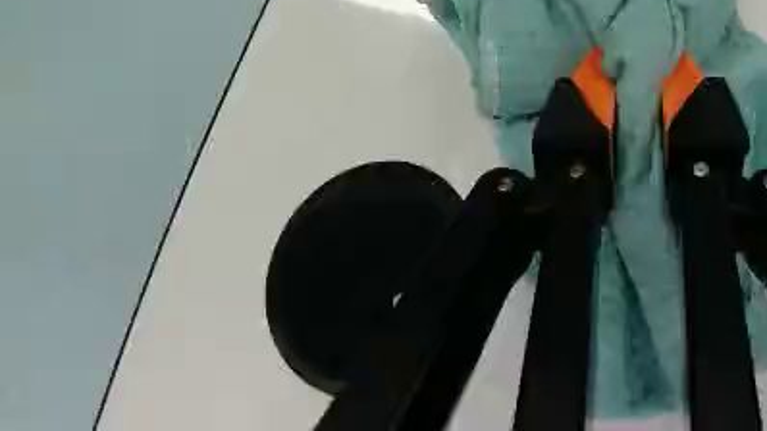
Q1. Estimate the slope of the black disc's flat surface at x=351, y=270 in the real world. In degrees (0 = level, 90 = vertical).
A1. 0 deg

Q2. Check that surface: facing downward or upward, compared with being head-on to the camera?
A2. down

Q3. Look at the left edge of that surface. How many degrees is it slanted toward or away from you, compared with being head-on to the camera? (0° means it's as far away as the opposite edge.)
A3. 29 deg away

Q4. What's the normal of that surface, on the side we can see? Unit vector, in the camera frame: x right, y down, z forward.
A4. [-0.44, 0.08, -0.90]

